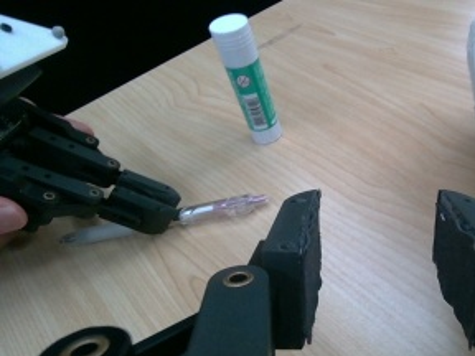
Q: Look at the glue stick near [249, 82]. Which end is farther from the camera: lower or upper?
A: lower
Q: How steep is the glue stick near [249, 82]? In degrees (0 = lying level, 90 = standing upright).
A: 90 degrees
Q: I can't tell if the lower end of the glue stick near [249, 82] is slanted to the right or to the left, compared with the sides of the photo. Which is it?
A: right
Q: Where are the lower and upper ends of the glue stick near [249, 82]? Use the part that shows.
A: [270, 142] and [225, 15]
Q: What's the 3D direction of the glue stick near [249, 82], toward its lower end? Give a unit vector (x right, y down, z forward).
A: [0.32, 0.67, 0.67]
